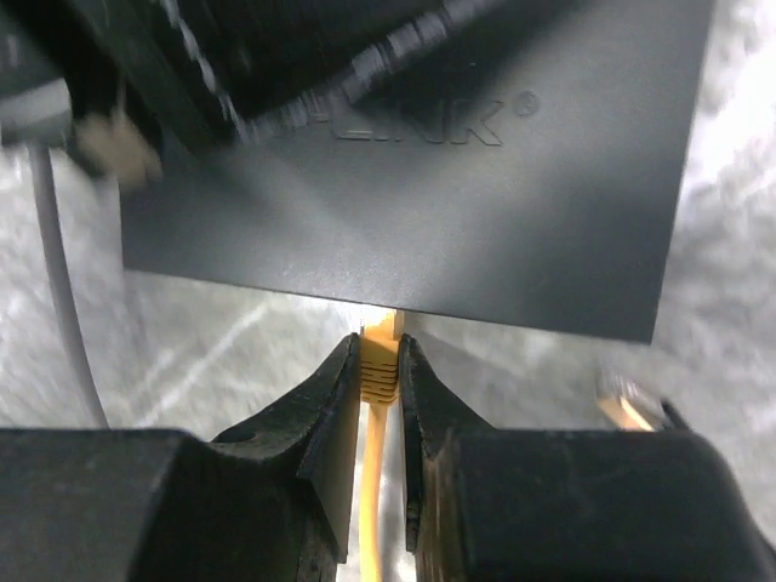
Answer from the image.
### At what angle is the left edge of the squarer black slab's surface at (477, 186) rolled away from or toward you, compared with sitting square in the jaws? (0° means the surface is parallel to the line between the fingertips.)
away by 9°

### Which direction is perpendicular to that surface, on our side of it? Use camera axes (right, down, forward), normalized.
[-0.19, 0.18, -0.97]

